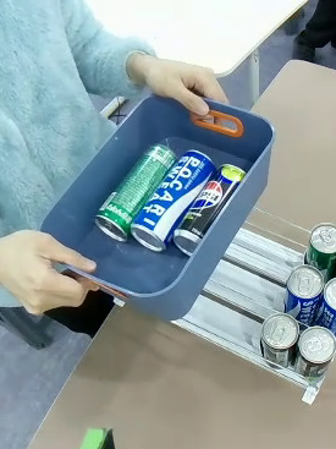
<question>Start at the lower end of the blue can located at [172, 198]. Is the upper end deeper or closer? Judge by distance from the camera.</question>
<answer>deeper</answer>
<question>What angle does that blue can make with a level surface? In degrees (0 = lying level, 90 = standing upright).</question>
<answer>4°</answer>
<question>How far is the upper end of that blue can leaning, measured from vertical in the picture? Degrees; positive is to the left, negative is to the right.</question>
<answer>-35</answer>
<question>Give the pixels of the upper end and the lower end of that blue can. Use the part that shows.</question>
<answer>[204, 154] and [140, 243]</answer>
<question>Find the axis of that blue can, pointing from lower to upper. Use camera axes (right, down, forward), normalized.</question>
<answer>(0.54, -0.79, 0.30)</answer>
